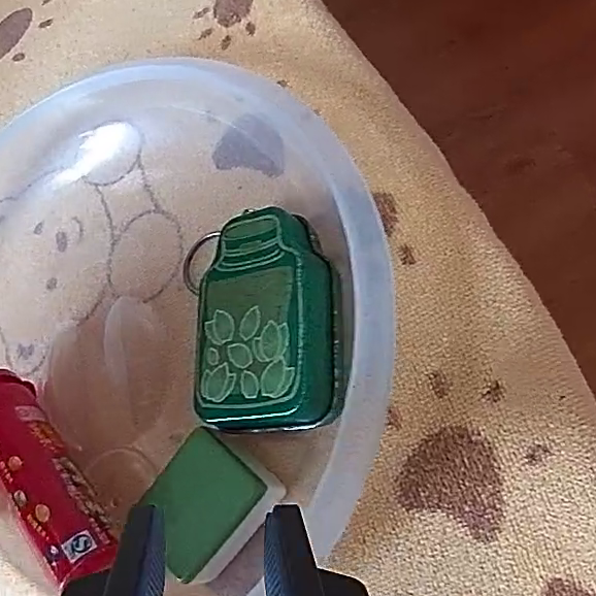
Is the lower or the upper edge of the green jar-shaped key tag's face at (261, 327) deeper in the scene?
Upper.
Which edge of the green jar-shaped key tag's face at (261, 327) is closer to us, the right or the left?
Right.
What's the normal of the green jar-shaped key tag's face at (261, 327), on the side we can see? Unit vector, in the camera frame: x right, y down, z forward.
(-0.48, -0.31, -0.82)
